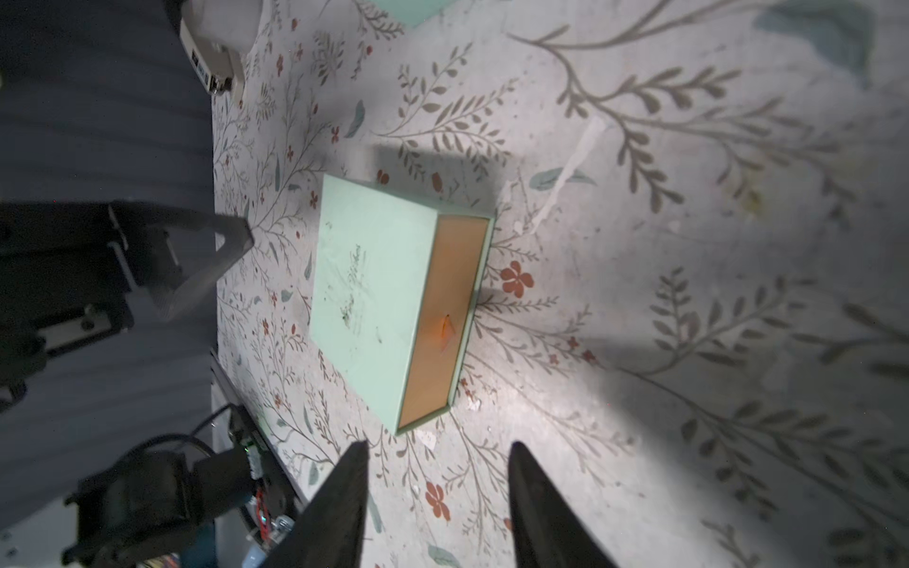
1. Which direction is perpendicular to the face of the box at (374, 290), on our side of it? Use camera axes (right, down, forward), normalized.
[-0.66, 0.07, -0.75]
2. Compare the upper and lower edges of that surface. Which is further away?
The lower edge
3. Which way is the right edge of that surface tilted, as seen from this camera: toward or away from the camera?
Toward the camera
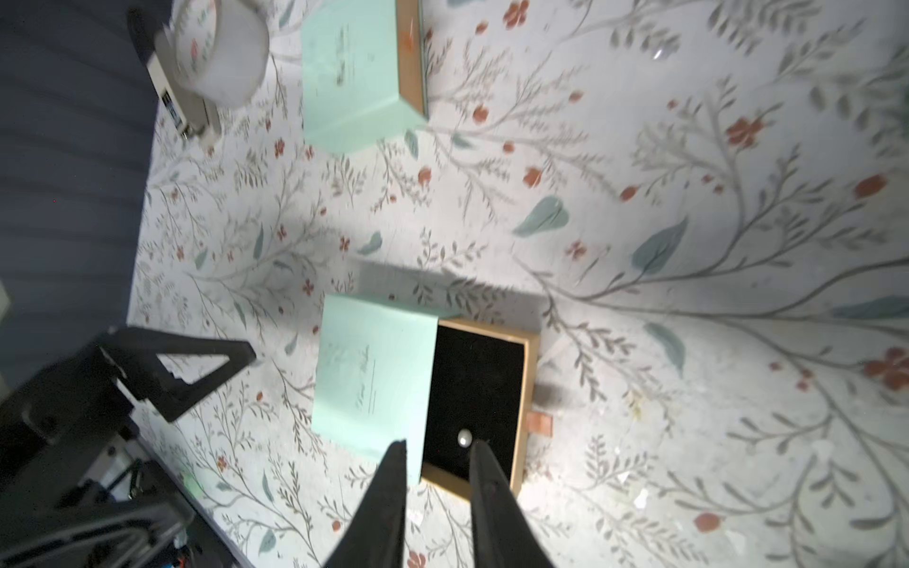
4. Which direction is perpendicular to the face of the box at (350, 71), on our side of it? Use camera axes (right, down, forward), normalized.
[-0.45, -0.03, -0.89]
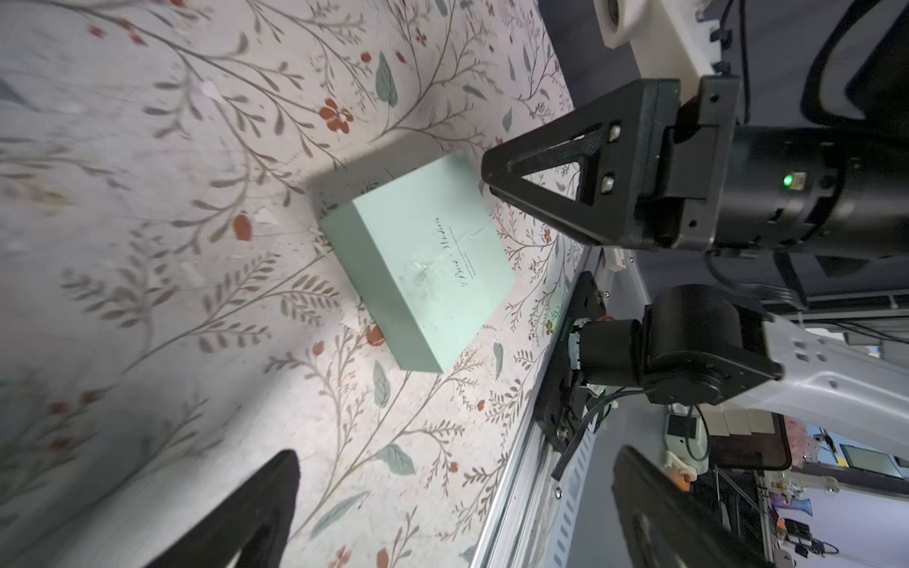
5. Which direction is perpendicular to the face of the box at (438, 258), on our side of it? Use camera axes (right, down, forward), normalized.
[0.70, -0.12, -0.70]
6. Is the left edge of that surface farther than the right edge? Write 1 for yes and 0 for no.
0
